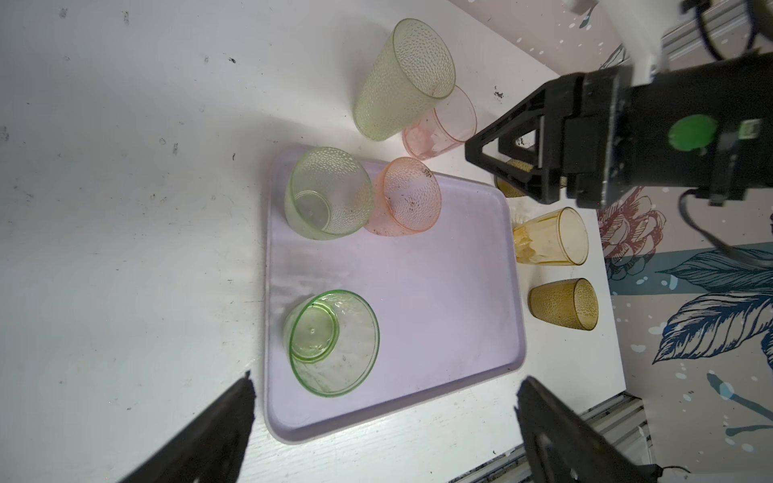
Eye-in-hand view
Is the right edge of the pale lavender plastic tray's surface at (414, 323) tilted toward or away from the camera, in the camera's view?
away from the camera
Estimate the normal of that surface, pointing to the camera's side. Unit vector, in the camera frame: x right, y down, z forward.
x=0.51, y=-0.16, z=-0.85
